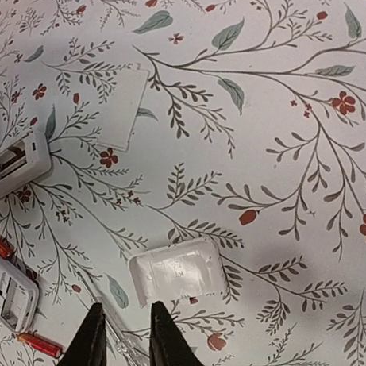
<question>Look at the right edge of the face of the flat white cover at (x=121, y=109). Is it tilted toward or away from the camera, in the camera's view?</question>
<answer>Toward</answer>
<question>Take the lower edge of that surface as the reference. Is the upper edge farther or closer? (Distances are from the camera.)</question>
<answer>Farther</answer>
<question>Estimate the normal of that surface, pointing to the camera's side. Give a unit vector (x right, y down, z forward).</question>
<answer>[-0.26, -0.12, -0.96]</answer>
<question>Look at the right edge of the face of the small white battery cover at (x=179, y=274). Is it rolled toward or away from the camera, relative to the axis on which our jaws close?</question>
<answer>Toward</answer>
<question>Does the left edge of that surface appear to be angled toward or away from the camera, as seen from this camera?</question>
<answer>Away</answer>
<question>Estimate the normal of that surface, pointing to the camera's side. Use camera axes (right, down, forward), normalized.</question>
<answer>[-0.26, -0.11, -0.96]</answer>
